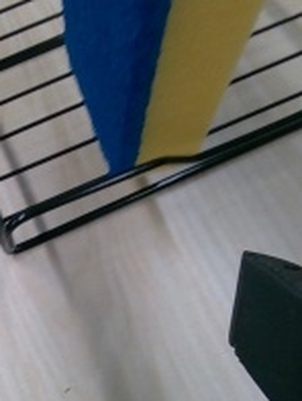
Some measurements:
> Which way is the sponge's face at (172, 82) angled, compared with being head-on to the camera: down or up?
down
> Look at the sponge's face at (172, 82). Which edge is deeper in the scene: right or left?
the right edge
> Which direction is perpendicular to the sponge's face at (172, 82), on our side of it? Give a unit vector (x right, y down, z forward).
[0.31, 0.85, -0.44]
